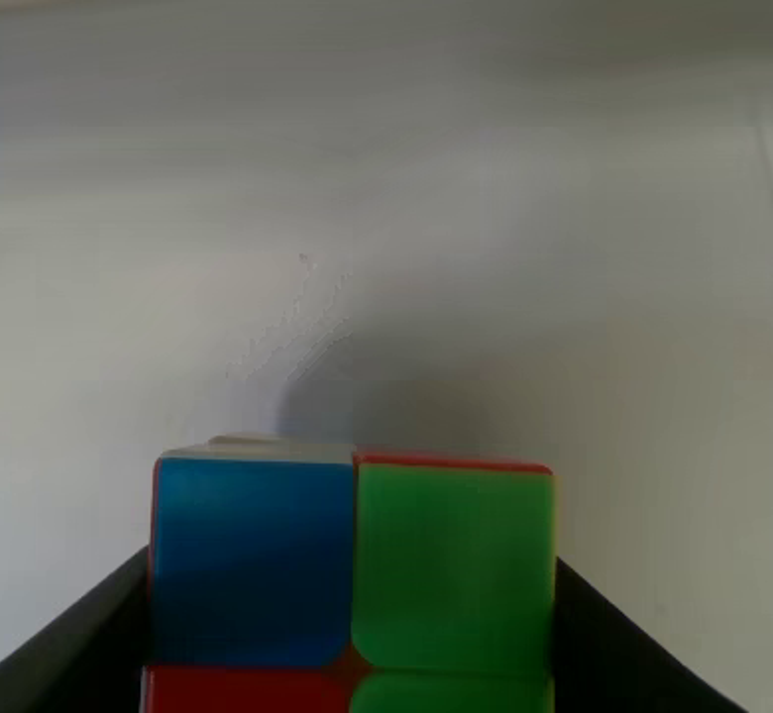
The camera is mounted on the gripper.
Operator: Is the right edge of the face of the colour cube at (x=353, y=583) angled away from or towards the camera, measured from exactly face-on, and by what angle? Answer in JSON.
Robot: {"direction": "away", "degrees": 1}
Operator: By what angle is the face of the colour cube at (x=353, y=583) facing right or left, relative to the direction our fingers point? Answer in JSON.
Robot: {"direction": "right", "degrees": 1}
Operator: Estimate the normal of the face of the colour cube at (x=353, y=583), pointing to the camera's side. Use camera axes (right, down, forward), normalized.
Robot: [0.07, -0.12, -0.99]
